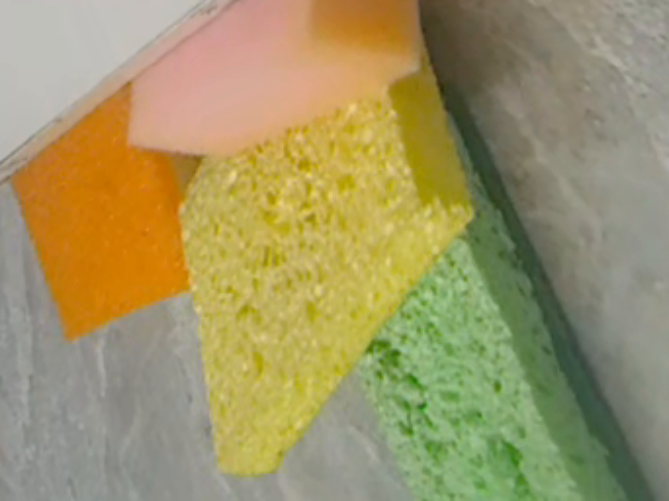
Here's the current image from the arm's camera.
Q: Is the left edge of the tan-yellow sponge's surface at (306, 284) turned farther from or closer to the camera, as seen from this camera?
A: farther from the camera
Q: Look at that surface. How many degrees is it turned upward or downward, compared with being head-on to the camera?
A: 1 degree downward
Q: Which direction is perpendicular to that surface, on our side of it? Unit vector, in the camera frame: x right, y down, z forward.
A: [-0.88, 0.00, -0.47]
